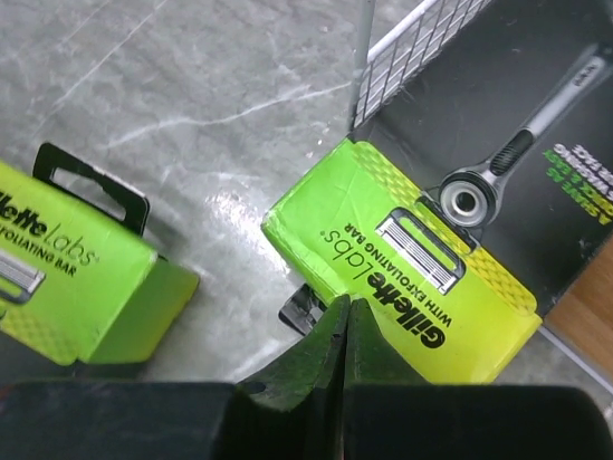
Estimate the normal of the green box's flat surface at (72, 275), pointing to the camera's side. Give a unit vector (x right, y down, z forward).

(-0.07, -0.26, -0.96)

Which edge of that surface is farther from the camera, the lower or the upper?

Upper

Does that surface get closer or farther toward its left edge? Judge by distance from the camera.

Farther

